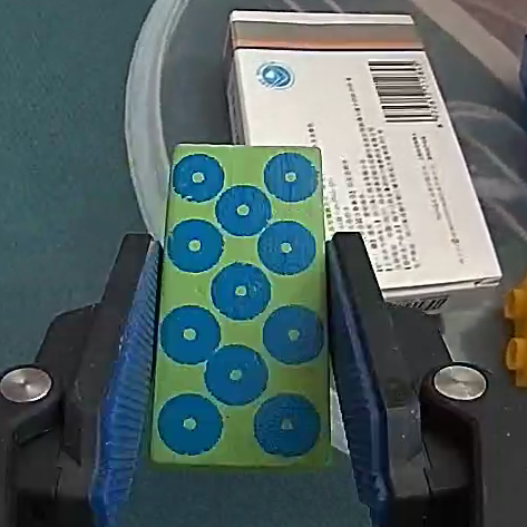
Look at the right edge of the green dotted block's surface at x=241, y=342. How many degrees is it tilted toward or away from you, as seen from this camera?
away by 1 degree
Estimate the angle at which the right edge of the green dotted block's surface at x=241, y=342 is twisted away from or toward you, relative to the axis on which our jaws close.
away by 1 degree
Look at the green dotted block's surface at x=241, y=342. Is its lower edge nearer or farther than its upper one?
nearer
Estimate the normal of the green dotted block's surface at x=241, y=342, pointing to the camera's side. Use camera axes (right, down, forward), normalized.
(0.04, -0.25, -0.97)
